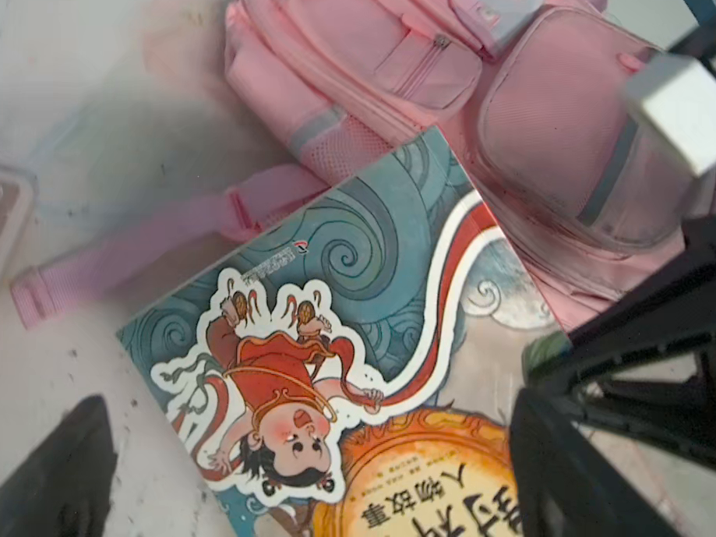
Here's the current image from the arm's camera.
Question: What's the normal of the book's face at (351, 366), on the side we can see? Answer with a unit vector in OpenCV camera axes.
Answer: x=0.04, y=0.19, z=-0.98

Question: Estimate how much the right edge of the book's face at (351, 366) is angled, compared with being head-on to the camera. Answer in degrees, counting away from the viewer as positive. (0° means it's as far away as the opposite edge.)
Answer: 1

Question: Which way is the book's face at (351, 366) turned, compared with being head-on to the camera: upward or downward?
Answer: downward

